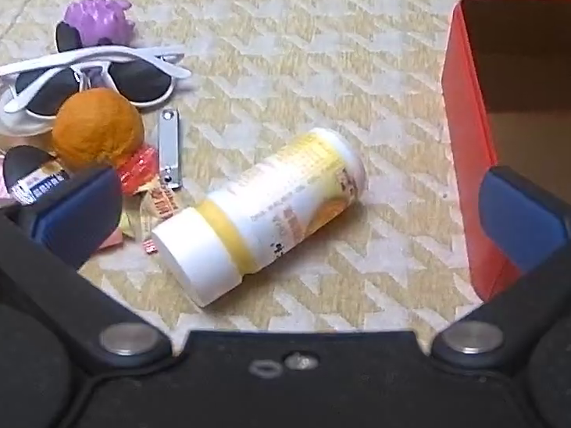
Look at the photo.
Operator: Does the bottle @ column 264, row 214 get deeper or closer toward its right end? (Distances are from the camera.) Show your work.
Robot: Ends: right column 353, row 148; left column 173, row 277
Axis, left to right (right, down, forward): (0.76, -0.57, 0.32)
Result: deeper
